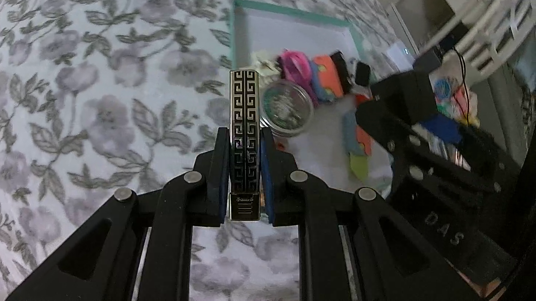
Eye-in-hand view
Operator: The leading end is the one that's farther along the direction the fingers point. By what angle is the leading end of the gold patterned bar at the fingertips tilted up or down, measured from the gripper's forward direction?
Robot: Up by 53°
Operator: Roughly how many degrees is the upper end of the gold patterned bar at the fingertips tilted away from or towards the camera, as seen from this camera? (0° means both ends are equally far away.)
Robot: Away from the camera by 5°
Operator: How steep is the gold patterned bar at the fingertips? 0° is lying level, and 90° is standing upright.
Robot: 9°
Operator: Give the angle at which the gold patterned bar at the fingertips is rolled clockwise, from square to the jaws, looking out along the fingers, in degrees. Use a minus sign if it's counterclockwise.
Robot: 0
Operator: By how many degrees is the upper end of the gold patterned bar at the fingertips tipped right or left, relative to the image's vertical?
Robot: 0°
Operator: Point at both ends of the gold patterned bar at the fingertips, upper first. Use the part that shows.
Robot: column 244, row 70 and column 244, row 220
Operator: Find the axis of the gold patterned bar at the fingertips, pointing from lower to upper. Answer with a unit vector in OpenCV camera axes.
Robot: x=-0.02, y=-1.00, z=0.05
